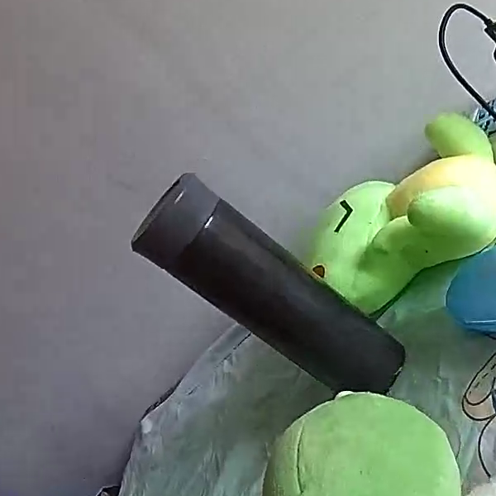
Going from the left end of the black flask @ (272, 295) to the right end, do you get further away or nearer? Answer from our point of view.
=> Further away.
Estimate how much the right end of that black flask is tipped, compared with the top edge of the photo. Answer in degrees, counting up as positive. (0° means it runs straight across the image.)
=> -38
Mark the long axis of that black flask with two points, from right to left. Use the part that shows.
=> (389, 389) and (155, 203)
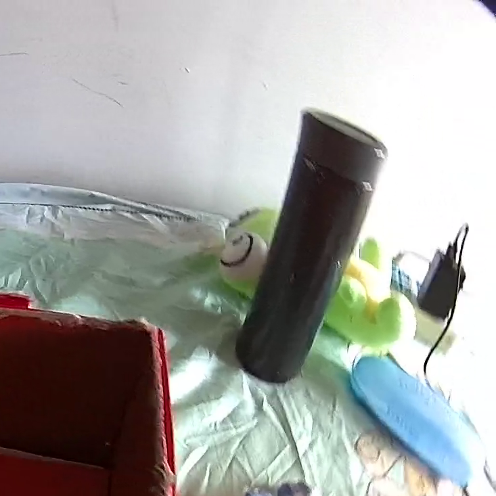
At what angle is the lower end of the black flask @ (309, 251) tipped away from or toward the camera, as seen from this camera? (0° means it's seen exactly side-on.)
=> 24 degrees away.
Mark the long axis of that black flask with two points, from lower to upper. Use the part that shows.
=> (258, 379) and (346, 121)
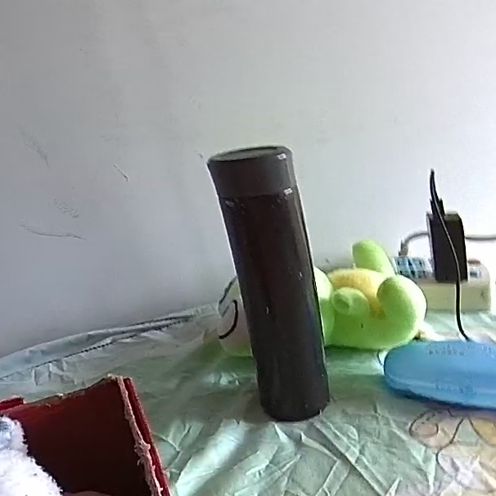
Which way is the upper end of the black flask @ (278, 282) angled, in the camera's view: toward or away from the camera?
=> Toward.
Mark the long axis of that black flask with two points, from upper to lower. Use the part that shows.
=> (246, 148) and (299, 420)
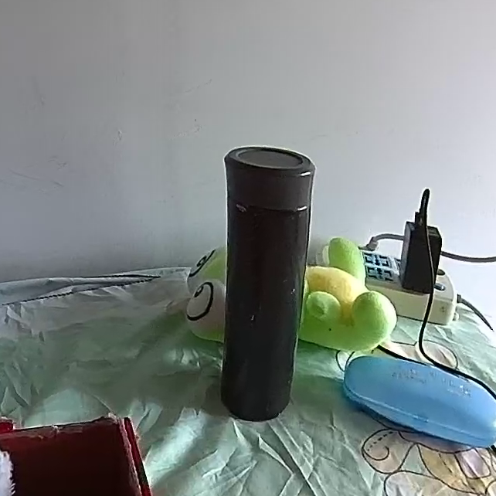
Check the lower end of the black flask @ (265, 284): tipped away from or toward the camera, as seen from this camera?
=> Away.
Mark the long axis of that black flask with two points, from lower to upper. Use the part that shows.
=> (245, 420) and (276, 148)
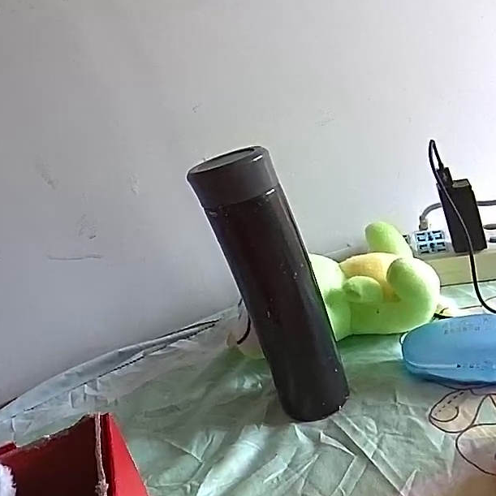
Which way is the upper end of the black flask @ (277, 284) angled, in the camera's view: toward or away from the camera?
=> Toward.
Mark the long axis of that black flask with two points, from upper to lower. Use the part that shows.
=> (225, 154) and (318, 419)
